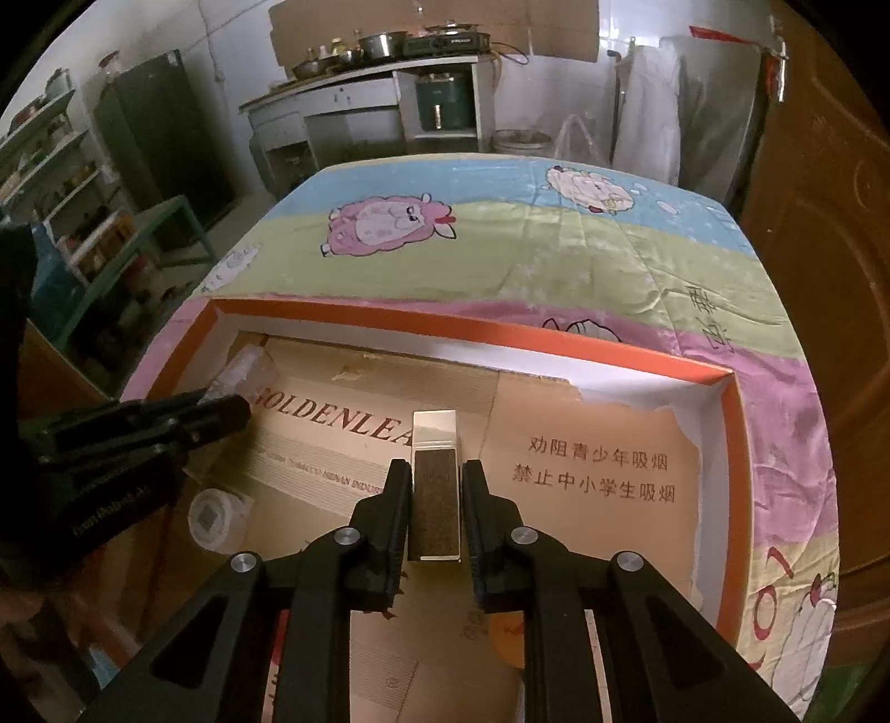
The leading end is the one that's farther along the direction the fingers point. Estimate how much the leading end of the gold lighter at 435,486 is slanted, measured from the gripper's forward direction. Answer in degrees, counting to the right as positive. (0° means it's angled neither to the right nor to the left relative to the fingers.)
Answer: 1
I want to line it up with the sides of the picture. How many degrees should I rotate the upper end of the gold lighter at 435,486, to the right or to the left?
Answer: Turn it 1 deg to the left
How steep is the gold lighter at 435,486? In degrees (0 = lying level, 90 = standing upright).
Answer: 8 deg
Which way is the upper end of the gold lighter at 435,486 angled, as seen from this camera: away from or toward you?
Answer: Away from me
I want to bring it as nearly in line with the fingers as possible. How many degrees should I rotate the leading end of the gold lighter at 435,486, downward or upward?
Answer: Turn it 32 deg downward
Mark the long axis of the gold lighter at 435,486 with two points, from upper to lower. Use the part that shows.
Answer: 437,410 and 434,561
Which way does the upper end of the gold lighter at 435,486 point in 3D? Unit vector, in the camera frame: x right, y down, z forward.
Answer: x=0.00, y=-0.69, z=0.72
